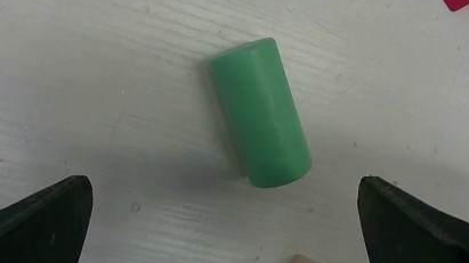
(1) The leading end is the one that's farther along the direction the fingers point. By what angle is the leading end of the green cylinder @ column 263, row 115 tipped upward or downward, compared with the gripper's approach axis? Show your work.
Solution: Ends: upper column 240, row 45; lower column 284, row 184
Axis, lower to upper (right, down, forward): (-0.31, -0.93, -0.20)
Fingers: (0.01, -0.74, 0.67)
Result: 55 degrees up
